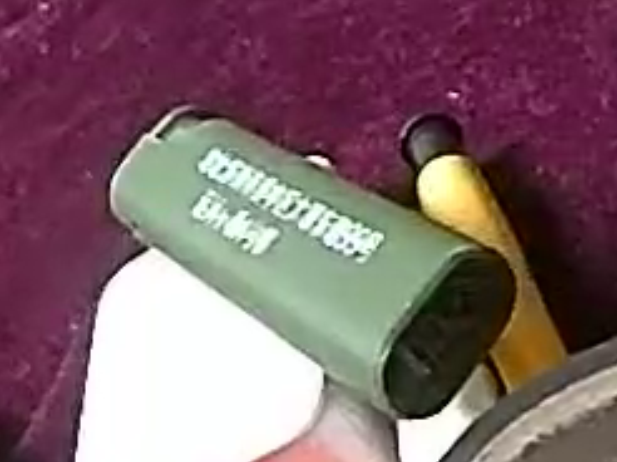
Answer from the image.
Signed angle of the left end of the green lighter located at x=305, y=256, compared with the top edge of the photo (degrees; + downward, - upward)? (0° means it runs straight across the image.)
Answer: -32
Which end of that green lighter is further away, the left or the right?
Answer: the left end
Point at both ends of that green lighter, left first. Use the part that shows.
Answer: x=131, y=143 and x=483, y=364
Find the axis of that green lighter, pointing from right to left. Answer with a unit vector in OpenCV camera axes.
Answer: [-0.48, -0.27, 0.84]
